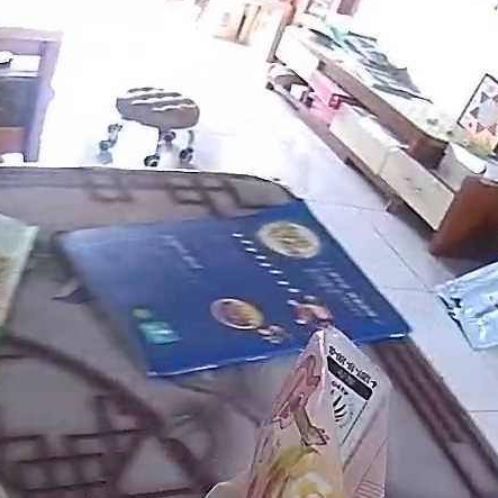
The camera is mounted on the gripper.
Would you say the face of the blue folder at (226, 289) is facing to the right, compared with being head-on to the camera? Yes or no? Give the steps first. Normal (right, down, forward): [0.30, -0.83, -0.48]
Result: yes
